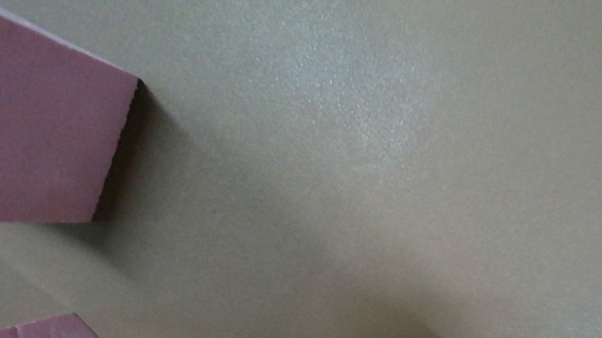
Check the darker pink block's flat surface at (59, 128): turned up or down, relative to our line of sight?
down

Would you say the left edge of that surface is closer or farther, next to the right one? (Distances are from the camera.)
closer

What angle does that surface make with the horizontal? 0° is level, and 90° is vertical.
89°

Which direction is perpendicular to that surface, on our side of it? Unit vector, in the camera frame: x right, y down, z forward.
[0.86, 0.41, -0.31]

